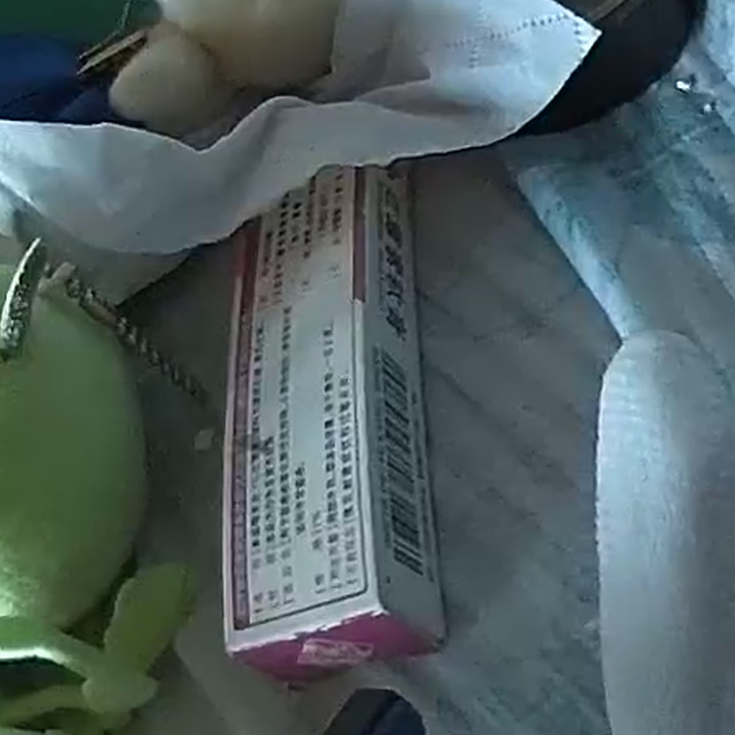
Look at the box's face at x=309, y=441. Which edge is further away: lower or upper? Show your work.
Normal (right, down, forward): x=-0.51, y=-0.48, z=-0.72
Result: the upper edge
